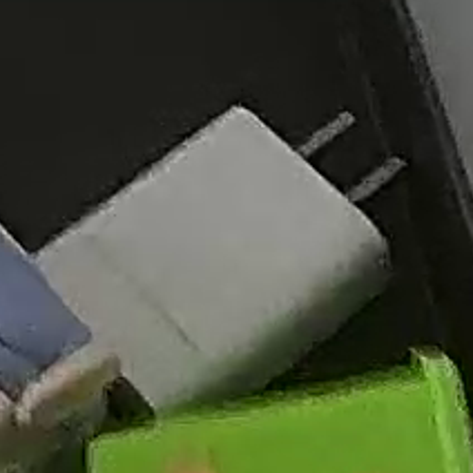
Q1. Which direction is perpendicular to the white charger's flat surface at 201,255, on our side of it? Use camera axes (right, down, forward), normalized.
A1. (-0.05, -0.54, -0.84)

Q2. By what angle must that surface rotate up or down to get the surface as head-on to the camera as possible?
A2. turn it down by 32 deg

